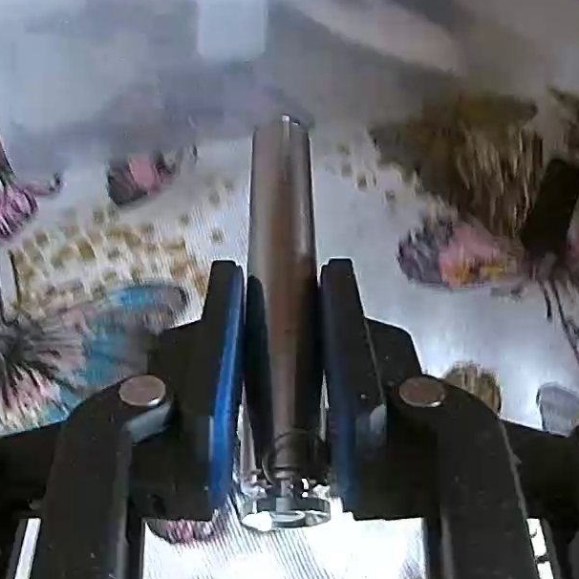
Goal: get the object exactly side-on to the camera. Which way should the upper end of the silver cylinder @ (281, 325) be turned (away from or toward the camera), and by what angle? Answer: Turn it 34 deg toward the camera
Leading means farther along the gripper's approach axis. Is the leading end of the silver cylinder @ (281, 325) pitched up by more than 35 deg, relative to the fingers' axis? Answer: No
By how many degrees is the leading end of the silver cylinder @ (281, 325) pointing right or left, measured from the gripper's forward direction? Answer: 0 deg
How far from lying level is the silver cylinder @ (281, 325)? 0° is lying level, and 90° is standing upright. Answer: 4 deg
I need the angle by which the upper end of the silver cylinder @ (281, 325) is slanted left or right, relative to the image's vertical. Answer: 0 deg
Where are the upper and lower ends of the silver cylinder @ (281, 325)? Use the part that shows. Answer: (280, 118) and (282, 529)
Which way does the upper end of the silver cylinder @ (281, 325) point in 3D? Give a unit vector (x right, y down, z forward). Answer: x=-0.01, y=-0.84, z=0.55
